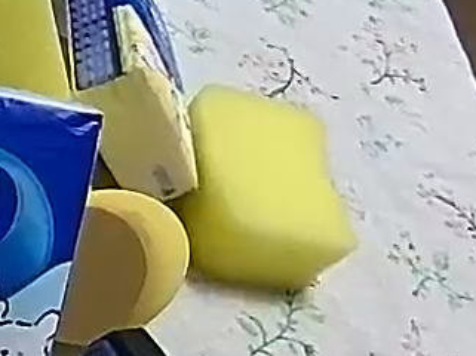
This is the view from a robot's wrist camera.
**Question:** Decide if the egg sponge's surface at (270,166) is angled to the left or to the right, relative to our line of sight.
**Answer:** Right

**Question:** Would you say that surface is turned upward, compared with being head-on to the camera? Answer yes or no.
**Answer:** Yes

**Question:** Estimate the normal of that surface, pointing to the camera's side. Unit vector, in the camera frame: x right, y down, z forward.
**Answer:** (0.46, -0.65, -0.60)

